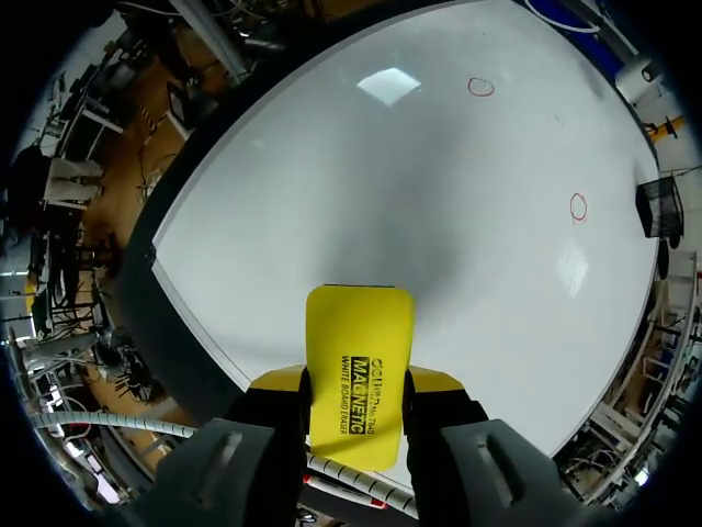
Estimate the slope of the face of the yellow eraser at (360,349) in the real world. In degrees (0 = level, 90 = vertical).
9 degrees
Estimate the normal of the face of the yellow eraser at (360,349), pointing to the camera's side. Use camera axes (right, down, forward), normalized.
(-0.03, -0.15, -0.99)
